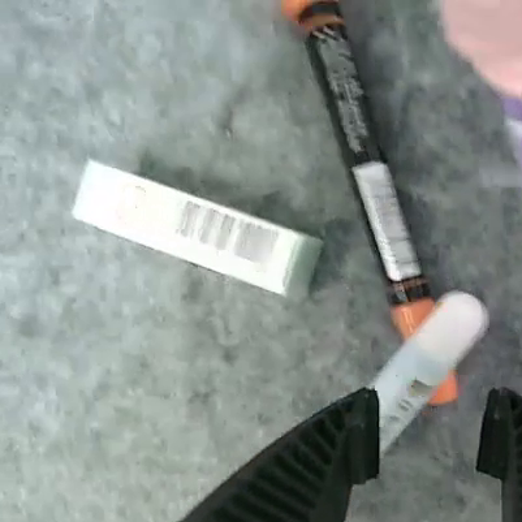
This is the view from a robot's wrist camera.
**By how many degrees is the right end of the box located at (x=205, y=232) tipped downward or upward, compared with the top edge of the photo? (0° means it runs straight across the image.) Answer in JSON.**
{"direction": "down", "degrees": 20}

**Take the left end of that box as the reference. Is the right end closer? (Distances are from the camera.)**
Yes

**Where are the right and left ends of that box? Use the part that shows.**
(x=314, y=272) and (x=78, y=186)

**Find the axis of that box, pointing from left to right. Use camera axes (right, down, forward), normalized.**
(0.85, 0.32, -0.41)

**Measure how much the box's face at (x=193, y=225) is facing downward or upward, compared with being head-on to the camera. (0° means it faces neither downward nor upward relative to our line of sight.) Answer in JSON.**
{"direction": "up", "degrees": 9}

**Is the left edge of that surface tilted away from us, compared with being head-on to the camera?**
Yes

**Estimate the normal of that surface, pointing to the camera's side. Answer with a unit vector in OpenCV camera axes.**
(-0.41, -0.08, -0.91)

